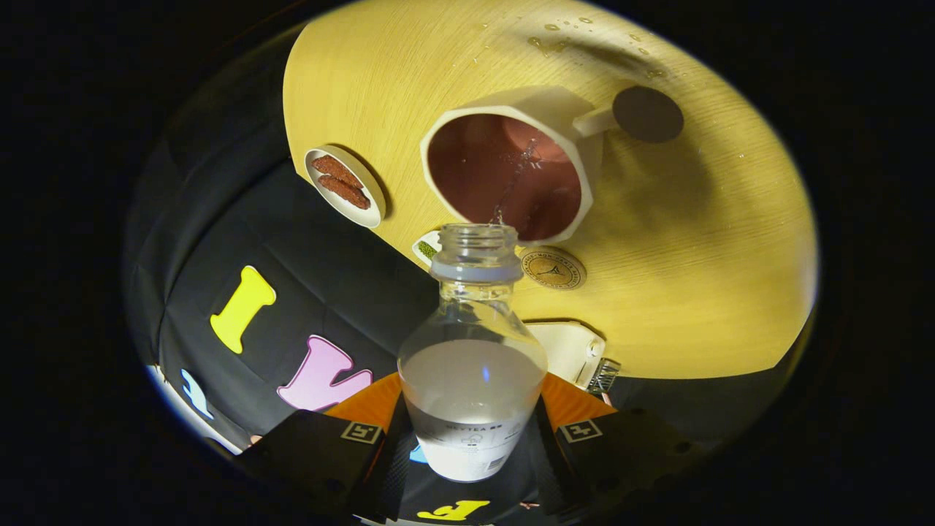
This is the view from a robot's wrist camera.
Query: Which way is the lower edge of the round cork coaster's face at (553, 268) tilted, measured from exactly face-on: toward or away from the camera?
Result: away
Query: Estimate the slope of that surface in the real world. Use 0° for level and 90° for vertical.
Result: 1 deg
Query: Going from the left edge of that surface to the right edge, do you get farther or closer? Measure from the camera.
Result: closer
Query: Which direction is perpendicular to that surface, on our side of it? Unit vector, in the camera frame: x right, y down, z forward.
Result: [-0.49, 0.76, -0.42]
